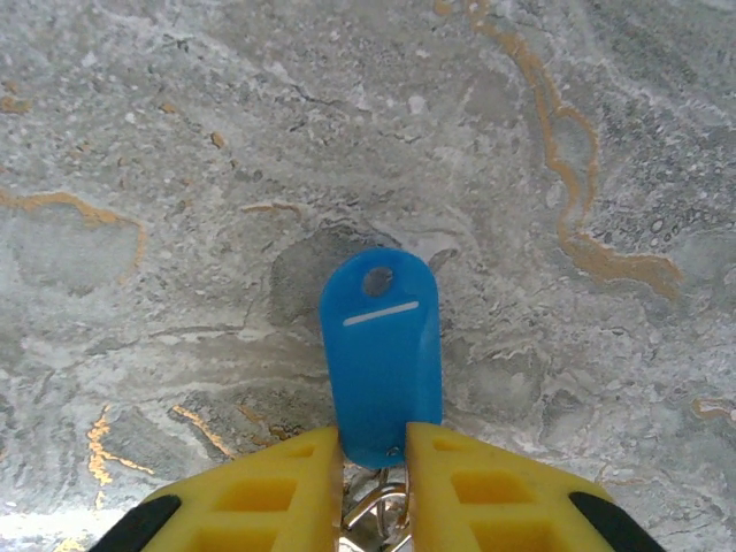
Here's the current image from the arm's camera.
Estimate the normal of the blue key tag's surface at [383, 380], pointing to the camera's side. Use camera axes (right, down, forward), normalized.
x=0.07, y=0.31, z=-0.95
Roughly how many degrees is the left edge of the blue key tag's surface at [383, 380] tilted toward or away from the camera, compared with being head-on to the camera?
toward by 7°
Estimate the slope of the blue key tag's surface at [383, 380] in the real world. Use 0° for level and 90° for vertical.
7°
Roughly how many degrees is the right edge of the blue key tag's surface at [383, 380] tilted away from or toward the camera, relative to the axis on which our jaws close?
away by 4°
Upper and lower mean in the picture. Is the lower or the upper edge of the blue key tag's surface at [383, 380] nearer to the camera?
upper
